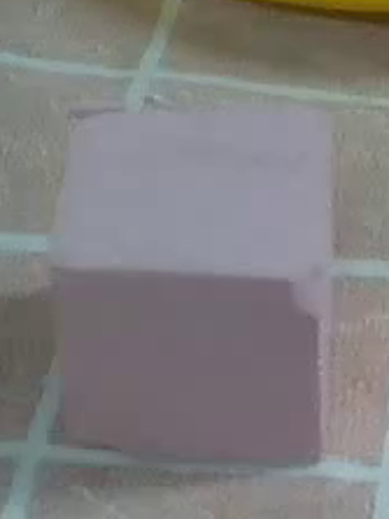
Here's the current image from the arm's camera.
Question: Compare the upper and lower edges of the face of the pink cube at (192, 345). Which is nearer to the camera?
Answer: The upper edge.

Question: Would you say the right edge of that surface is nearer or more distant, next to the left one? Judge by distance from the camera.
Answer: Nearer.

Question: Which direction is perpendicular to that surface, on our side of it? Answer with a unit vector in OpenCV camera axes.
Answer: x=-0.15, y=0.68, z=-0.72

